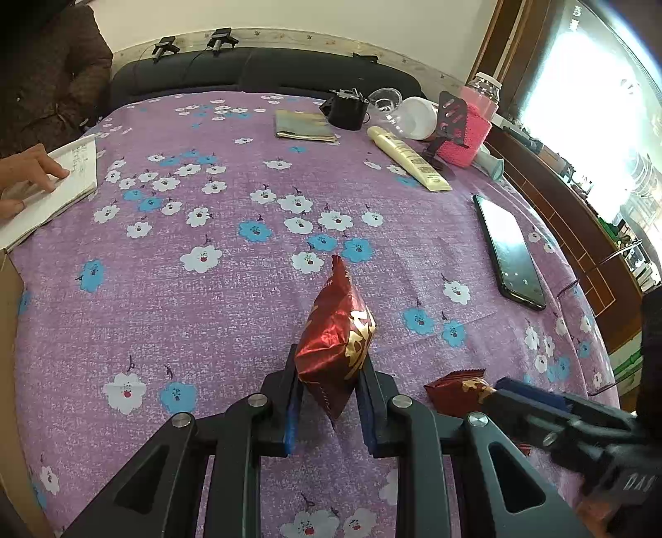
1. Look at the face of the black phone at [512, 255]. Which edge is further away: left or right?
The right edge
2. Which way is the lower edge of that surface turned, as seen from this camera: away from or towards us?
Towards us
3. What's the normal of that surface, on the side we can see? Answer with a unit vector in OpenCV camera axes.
x=0.18, y=-0.60, z=-0.78
